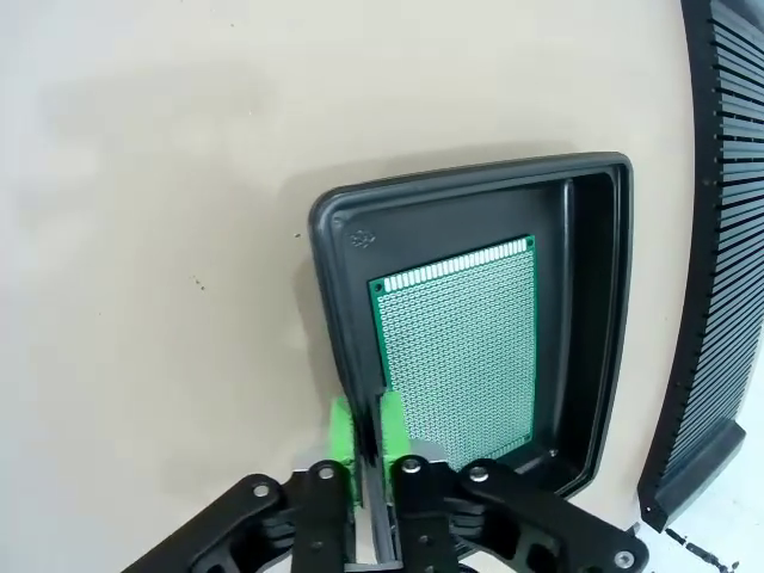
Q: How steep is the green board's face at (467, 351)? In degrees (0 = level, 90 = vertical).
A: 1°
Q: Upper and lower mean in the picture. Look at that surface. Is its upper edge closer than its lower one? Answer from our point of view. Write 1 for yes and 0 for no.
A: 1
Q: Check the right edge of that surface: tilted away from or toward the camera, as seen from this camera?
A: Away
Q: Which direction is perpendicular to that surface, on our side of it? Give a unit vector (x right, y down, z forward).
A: x=0.39, y=0.28, z=-0.88
